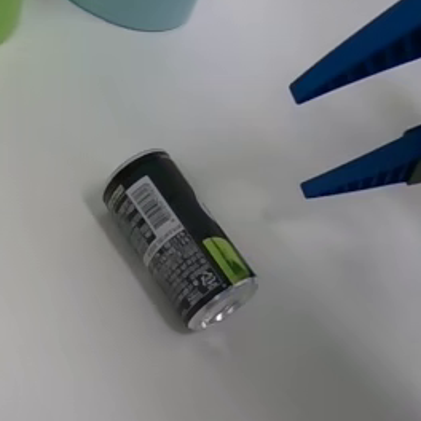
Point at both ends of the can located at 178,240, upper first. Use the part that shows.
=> 126,161 and 228,315
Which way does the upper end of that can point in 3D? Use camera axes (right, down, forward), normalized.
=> [-0.53, -0.76, 0.36]
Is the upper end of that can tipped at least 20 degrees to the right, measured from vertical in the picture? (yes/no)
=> no
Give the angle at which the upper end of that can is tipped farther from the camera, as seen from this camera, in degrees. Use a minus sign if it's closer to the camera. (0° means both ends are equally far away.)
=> 21
